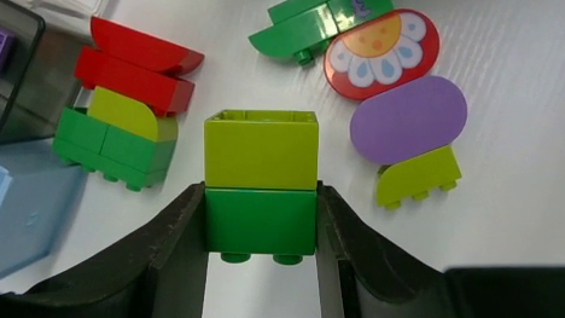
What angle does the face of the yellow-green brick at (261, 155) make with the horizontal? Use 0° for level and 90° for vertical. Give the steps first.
Normal (right, down, forward): [-0.03, 0.18, -0.98]
Up: [-0.16, 0.08, -0.98]
Result: 9 deg.
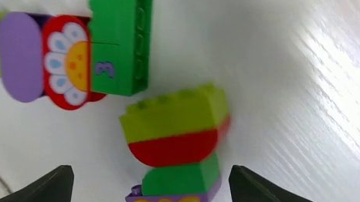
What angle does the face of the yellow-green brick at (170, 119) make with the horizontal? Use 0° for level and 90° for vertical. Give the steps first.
Normal (right, down, forward): [-0.29, 0.19, -0.94]
Up: [-0.25, 0.19, -0.95]
Result: 2 deg.
